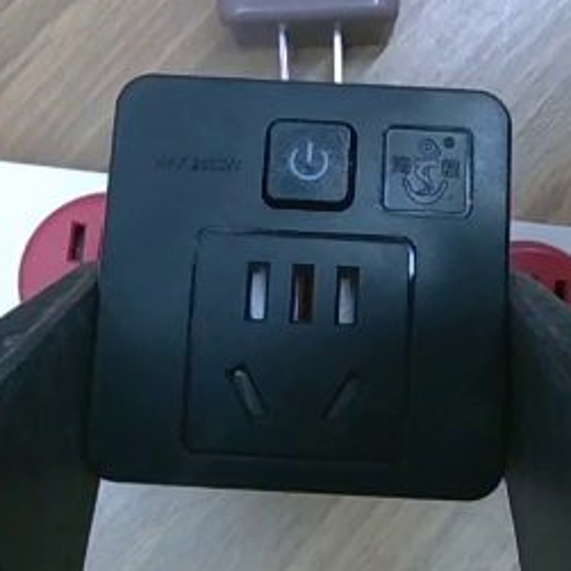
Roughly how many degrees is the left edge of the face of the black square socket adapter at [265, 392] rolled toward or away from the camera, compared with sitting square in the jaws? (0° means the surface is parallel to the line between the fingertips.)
2° toward the camera
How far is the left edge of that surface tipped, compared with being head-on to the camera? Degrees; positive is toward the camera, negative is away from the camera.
-3
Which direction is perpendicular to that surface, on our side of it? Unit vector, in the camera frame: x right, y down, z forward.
[-0.04, 0.05, -1.00]
